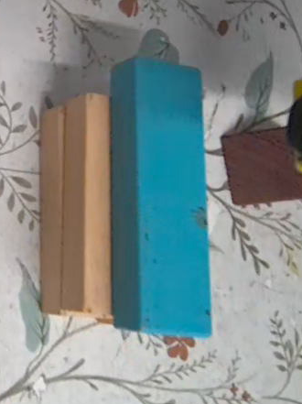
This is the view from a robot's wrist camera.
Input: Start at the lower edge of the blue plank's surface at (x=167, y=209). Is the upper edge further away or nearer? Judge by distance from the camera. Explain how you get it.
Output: Normal (right, down, forward): [0.63, -0.11, -0.77]
Result: further away
